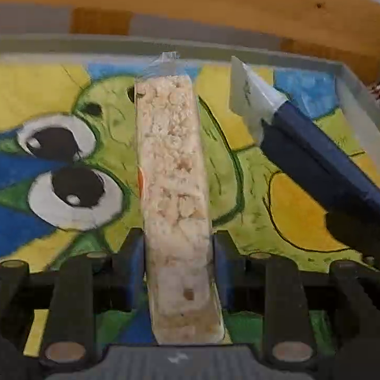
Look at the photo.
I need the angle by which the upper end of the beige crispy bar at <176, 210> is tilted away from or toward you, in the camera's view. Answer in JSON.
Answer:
{"direction": "away", "degrees": 25}
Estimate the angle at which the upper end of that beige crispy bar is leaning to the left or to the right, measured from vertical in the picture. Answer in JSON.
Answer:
{"direction": "left", "degrees": 5}
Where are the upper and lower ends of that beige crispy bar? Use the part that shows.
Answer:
<165, 76> and <188, 344>
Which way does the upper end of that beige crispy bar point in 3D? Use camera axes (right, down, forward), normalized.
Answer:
[-0.10, -0.90, 0.42]
